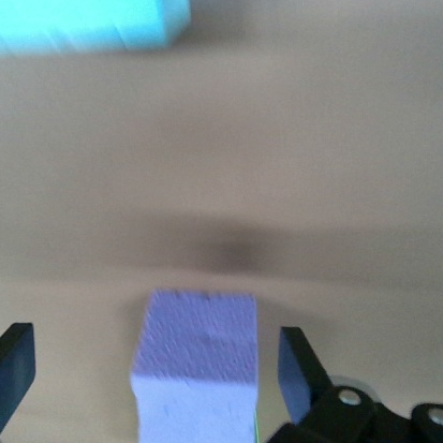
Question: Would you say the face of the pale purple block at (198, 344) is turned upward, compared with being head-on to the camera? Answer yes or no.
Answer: Yes

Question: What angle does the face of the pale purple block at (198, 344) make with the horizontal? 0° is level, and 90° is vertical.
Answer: 85°

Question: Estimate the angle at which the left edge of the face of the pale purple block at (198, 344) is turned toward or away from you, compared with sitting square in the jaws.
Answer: 0°

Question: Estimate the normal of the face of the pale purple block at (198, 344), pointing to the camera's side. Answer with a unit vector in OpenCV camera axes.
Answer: x=0.03, y=-0.88, z=-0.47

